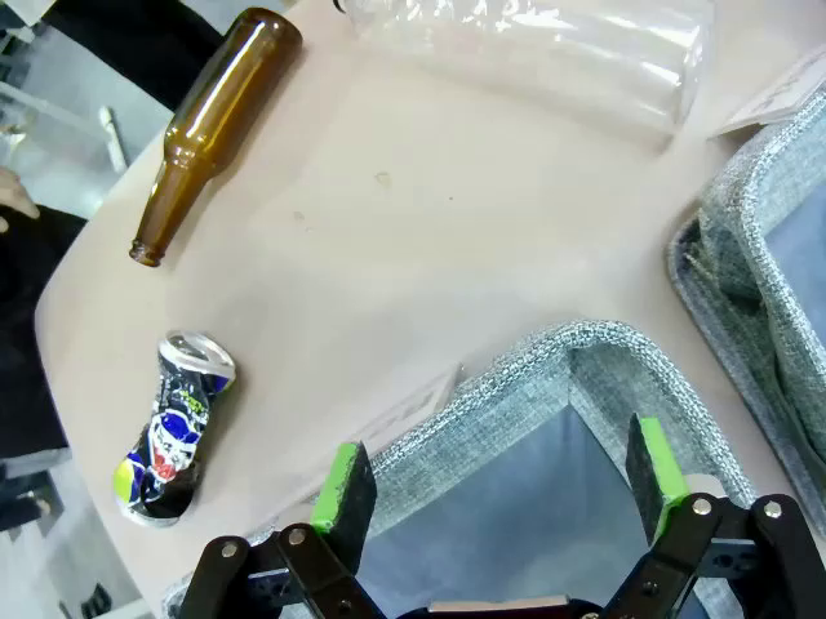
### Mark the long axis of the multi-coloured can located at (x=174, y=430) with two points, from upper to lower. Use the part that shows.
(x=209, y=336) and (x=145, y=524)

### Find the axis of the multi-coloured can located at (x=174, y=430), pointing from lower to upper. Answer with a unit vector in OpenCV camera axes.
(0.45, -0.89, -0.06)

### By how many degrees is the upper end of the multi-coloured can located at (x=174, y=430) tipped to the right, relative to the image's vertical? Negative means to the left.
19

